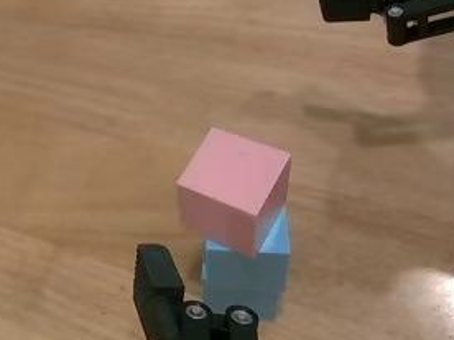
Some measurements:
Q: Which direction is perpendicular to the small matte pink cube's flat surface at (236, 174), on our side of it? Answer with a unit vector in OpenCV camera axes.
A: [0.01, -0.58, -0.81]
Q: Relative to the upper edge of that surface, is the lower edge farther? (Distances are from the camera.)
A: no
